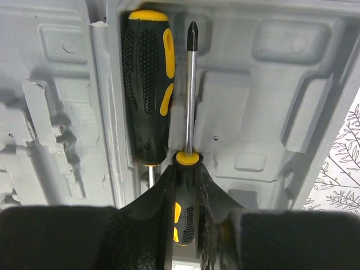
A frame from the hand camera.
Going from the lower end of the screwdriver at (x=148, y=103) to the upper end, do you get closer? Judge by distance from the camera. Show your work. Ends: upper (x=146, y=10); lower (x=150, y=187)
Axis, lower to upper (right, down, forward): (0.05, -0.86, -0.51)
Result: Yes.
